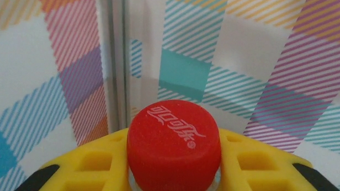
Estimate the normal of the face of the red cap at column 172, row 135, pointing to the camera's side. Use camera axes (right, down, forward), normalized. x=-0.01, y=-0.78, z=-0.62
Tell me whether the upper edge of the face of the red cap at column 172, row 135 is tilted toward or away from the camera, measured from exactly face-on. Away
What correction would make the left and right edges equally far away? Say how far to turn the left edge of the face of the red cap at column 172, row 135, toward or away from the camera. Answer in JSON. {"turn": "toward", "degrees": 1}
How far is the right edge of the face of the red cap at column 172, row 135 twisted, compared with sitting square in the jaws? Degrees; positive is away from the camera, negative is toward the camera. 0
